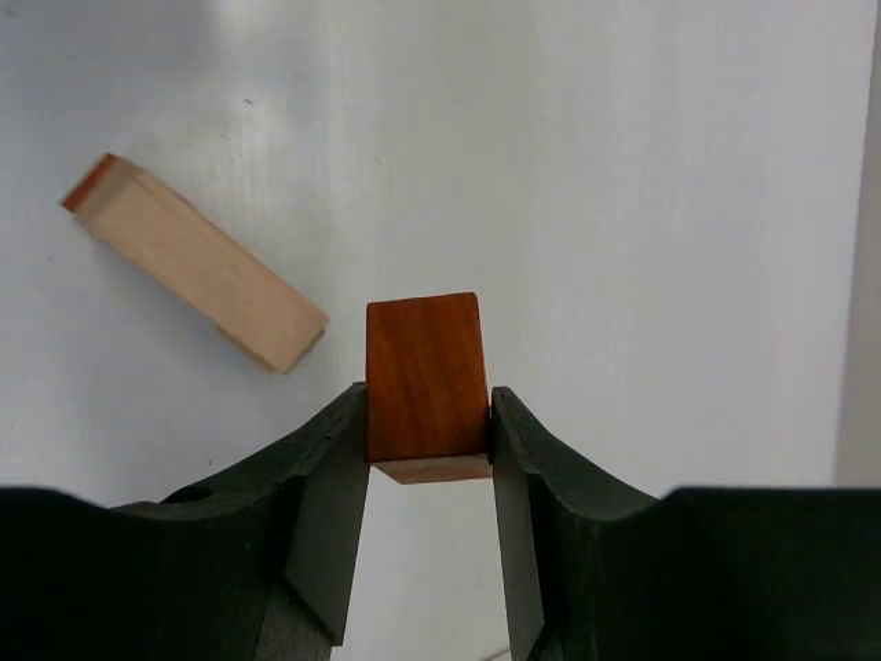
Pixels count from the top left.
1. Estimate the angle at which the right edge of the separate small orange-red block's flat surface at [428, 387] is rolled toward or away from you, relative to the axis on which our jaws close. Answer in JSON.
{"direction": "none", "degrees": 0}
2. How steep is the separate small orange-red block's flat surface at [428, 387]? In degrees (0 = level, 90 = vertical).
35°
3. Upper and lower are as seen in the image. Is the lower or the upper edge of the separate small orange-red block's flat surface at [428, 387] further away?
the upper edge
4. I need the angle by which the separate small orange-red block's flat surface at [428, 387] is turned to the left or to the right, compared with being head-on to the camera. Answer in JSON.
{"direction": "left", "degrees": 3}
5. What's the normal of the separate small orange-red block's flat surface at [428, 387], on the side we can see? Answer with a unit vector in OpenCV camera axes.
(-0.04, -0.26, -0.97)
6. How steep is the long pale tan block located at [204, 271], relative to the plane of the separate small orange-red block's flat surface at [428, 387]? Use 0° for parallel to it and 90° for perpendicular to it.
34°
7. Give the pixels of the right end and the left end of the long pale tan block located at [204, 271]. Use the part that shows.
[303, 355] and [87, 172]
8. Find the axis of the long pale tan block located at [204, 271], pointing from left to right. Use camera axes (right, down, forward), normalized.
(0.66, 0.65, 0.39)
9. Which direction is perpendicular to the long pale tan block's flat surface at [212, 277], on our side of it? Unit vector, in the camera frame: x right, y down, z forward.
(0.39, 0.15, -0.91)
